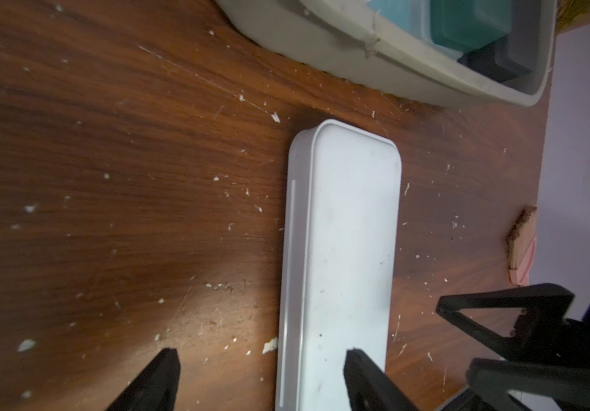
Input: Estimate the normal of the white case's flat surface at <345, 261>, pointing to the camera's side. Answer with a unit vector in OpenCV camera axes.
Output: [0.62, 0.02, -0.79]
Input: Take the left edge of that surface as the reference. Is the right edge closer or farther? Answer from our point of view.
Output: farther
